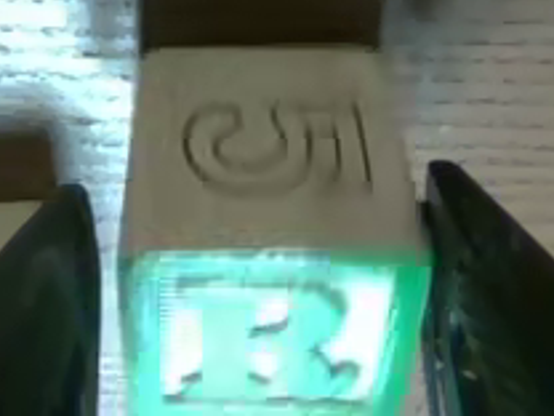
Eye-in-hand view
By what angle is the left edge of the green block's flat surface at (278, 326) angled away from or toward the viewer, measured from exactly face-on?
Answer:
6° toward.
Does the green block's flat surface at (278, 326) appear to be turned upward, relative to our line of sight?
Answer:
No.
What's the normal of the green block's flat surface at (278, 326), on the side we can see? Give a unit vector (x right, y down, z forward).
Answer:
[0.07, 0.67, -0.74]
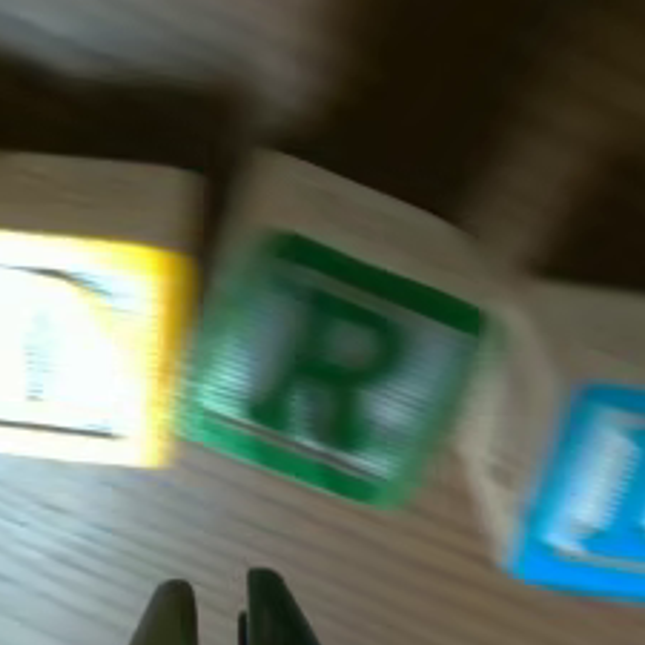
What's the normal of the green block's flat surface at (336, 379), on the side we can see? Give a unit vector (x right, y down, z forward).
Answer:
[0.07, 0.37, -0.93]
